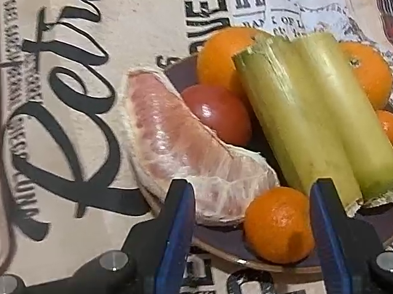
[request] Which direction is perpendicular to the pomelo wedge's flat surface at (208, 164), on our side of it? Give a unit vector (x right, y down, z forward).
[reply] [0.19, -0.38, -0.90]
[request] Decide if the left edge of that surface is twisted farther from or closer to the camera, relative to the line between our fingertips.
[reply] Closer to the camera.
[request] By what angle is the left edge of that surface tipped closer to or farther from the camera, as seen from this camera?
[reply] Closer to the camera by 14 deg.
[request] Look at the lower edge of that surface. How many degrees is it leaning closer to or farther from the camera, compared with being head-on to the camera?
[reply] Closer to the camera by 20 deg.
